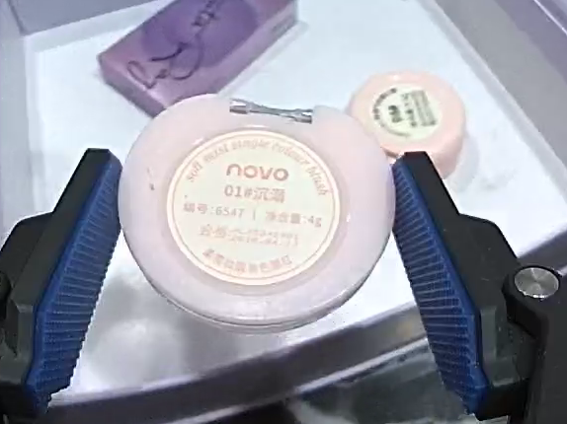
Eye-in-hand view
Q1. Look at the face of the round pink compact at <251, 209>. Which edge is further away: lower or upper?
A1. The upper edge

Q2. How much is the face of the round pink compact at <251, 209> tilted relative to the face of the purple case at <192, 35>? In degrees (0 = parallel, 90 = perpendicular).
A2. 9°

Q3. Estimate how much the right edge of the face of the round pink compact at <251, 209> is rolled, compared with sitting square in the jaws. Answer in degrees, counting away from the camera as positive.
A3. -1

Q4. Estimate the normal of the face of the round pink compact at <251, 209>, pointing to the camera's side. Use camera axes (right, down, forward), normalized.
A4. (0.03, -0.33, -0.94)

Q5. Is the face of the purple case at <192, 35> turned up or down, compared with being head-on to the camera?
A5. Up

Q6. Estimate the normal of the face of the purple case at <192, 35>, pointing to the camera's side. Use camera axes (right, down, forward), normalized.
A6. (-0.03, -0.47, -0.88)

